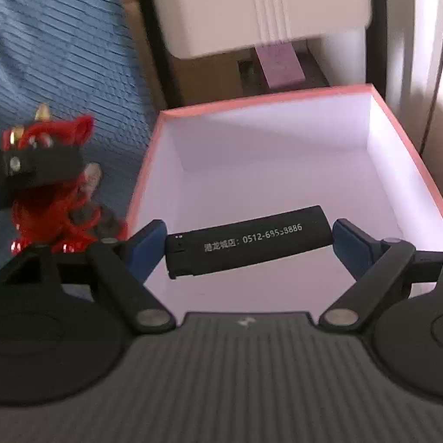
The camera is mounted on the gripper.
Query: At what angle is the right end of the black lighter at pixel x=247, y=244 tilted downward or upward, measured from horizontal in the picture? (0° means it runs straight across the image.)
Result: 13° upward
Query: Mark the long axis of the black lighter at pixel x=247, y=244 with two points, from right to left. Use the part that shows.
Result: x=329, y=223 and x=165, y=261
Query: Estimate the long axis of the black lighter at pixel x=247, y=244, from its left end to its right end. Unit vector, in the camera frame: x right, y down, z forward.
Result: x=0.98, y=-0.21, z=0.04
